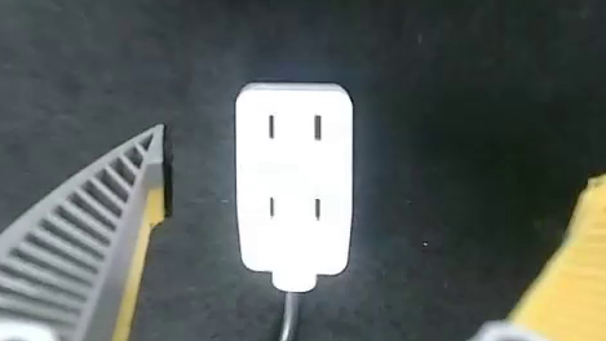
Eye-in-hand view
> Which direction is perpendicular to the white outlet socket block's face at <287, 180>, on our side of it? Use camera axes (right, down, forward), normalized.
x=0.01, y=0.25, z=-0.97
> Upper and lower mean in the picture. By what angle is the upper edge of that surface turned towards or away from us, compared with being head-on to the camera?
15° towards us
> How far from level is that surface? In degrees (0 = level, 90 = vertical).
1°
